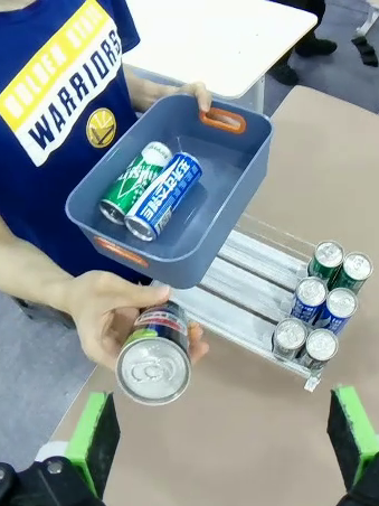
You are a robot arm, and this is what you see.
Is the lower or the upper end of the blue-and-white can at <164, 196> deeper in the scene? The upper end
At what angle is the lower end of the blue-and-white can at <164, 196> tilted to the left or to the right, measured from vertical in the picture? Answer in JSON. {"direction": "left", "degrees": 37}
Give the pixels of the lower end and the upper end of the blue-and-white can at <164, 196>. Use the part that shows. <135, 235> and <194, 158>
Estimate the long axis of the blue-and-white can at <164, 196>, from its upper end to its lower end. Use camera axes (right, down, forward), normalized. (-0.51, 0.77, -0.38)
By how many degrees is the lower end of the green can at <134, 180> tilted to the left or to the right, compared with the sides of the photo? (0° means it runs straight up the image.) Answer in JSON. {"direction": "left", "degrees": 40}
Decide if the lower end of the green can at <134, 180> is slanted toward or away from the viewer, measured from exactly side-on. Toward
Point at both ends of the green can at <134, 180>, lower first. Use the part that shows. <105, 216> and <164, 145>
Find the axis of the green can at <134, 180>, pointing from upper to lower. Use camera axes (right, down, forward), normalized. (-0.53, 0.77, -0.35)
